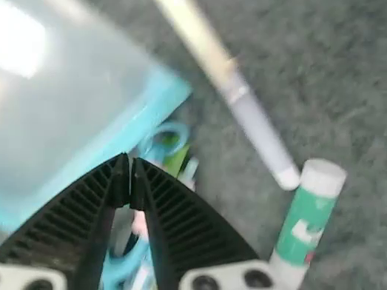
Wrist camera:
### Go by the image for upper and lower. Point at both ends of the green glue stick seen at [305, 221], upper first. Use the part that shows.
[328, 161] and [280, 284]

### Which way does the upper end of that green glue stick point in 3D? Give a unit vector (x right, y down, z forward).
(0.21, -0.89, -0.40)

